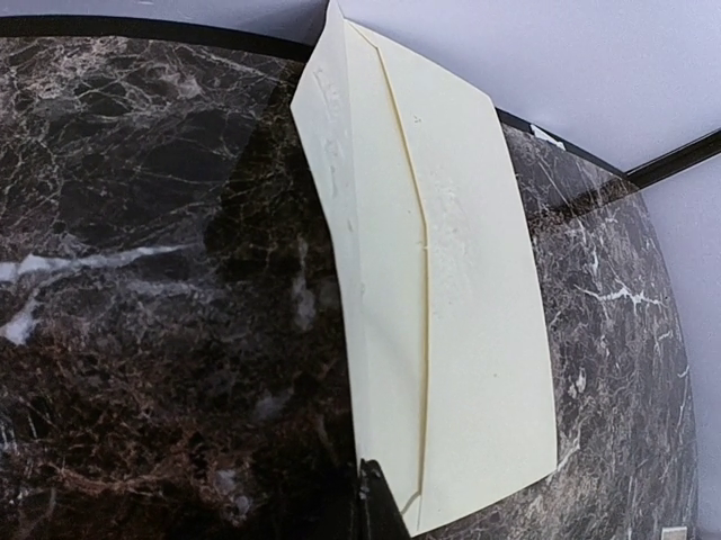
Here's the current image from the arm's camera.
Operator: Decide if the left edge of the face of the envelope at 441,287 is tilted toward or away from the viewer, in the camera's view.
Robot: Toward the viewer.
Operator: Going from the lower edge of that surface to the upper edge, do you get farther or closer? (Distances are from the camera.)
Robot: Farther.
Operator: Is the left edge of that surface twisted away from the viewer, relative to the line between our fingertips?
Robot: Nope.
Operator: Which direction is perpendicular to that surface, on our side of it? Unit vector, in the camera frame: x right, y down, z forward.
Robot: x=0.56, y=-0.27, z=-0.78
